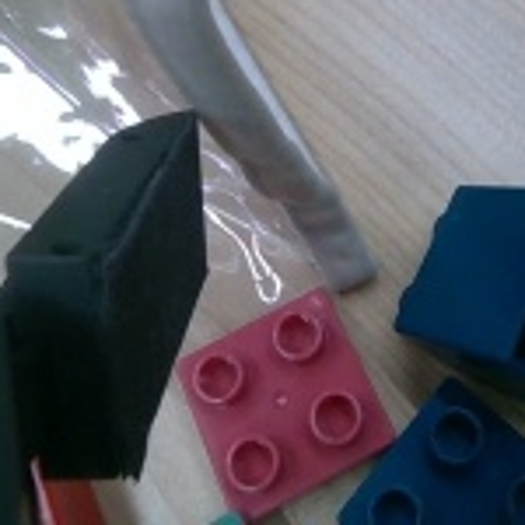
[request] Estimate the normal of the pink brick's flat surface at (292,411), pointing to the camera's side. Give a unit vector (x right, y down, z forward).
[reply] x=-0.22, y=-0.19, z=-0.96
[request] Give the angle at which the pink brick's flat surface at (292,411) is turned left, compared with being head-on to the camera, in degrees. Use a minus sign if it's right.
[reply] 11
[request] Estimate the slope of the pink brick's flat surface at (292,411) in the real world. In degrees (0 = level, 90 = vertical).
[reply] 5°
